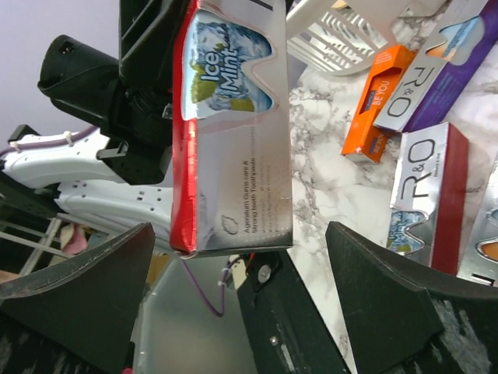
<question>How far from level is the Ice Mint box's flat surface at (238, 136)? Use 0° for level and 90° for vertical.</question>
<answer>83 degrees</answer>
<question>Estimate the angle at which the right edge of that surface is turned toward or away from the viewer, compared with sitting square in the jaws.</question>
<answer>away by 23 degrees</answer>
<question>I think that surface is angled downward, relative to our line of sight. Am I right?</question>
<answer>nope</answer>
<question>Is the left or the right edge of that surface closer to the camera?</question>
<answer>left</answer>
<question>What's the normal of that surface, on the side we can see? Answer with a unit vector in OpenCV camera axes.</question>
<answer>x=0.38, y=-0.12, z=-0.92</answer>
